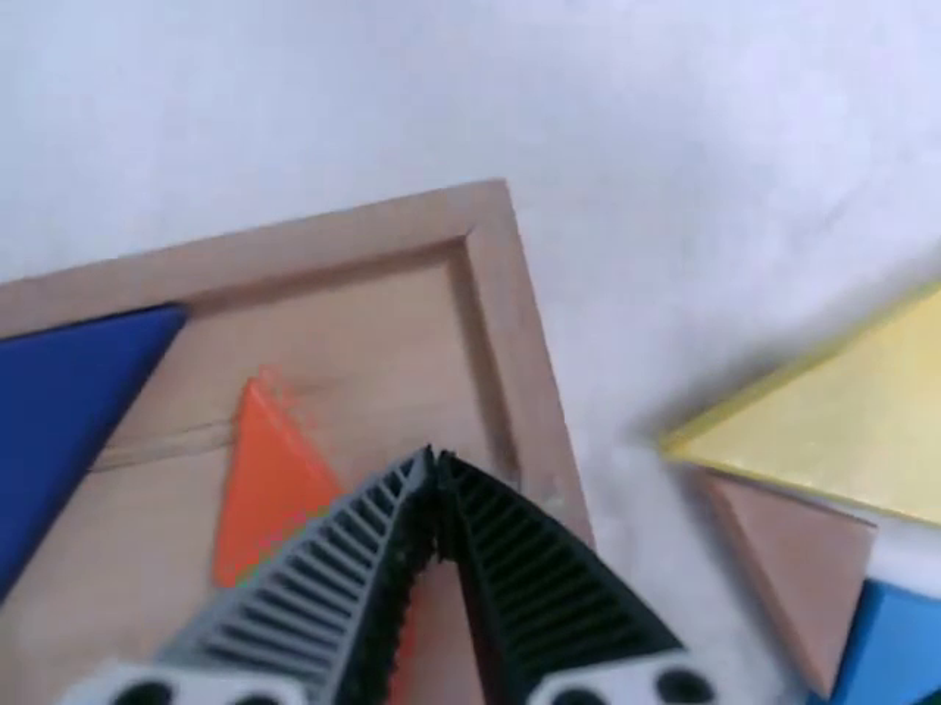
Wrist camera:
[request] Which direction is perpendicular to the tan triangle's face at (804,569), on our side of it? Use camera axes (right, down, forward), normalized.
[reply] [0.09, 0.05, -0.99]
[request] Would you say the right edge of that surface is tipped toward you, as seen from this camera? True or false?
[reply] False
